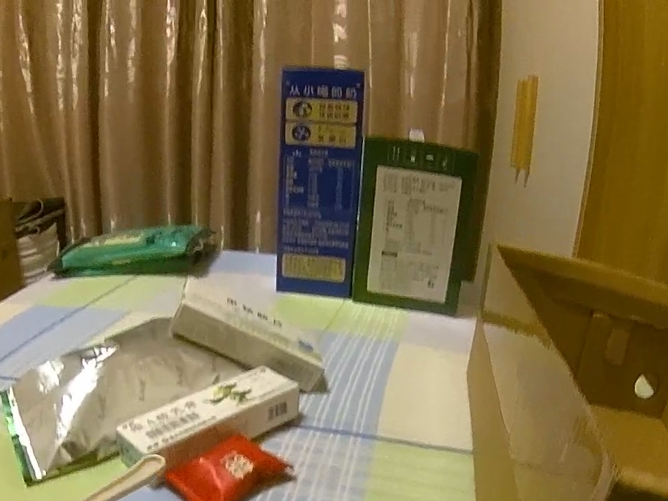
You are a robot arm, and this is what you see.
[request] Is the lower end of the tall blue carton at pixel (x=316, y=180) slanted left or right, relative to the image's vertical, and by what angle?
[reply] Left by 3 deg.
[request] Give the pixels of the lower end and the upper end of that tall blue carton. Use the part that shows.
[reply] (x=309, y=294) and (x=322, y=67)
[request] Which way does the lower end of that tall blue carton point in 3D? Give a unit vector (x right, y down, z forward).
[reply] (-0.09, 0.97, 0.22)
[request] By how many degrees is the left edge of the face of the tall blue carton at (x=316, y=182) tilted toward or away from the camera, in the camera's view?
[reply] Away by 7 deg.
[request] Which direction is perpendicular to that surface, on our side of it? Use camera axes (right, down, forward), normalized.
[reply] (-0.10, 0.21, -0.97)
